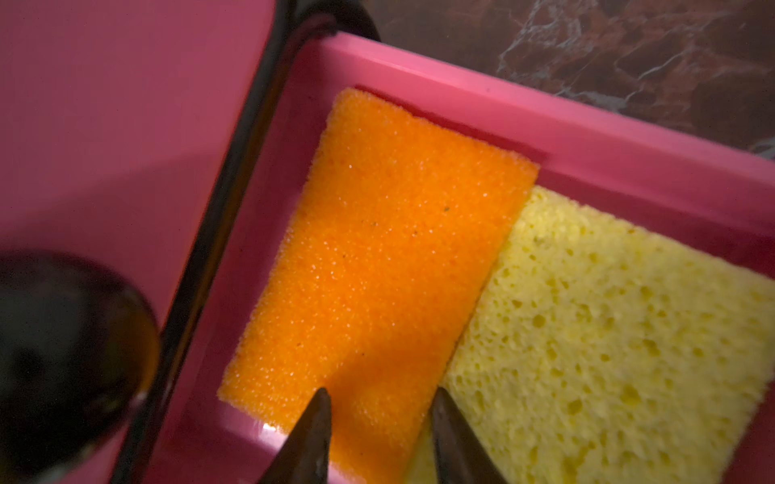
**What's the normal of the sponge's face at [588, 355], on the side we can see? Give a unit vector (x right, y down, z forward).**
x=-0.12, y=-0.06, z=-0.99

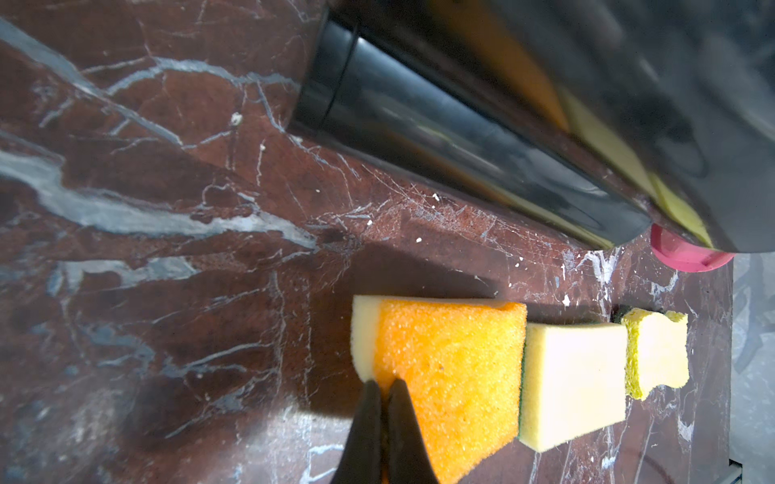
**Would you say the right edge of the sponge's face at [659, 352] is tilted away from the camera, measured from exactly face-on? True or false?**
true

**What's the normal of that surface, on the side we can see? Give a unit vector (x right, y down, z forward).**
x=0.45, y=-0.02, z=-0.89

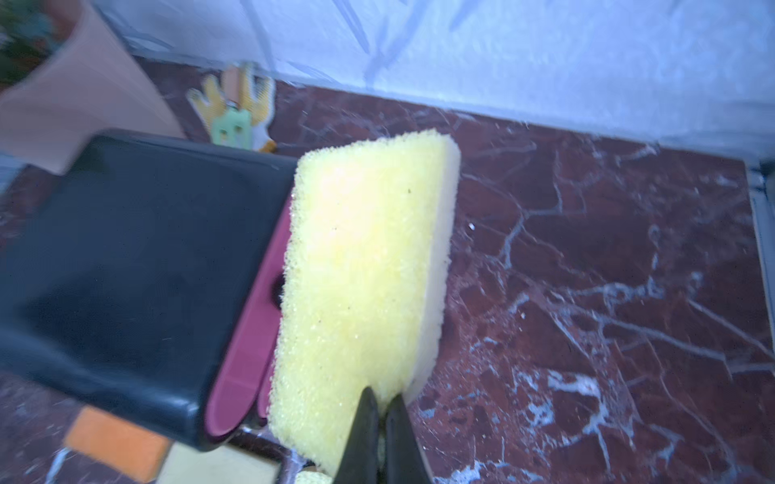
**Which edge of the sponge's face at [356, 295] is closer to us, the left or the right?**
right

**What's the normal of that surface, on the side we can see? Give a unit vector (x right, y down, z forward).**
x=-0.51, y=-0.14, z=-0.85

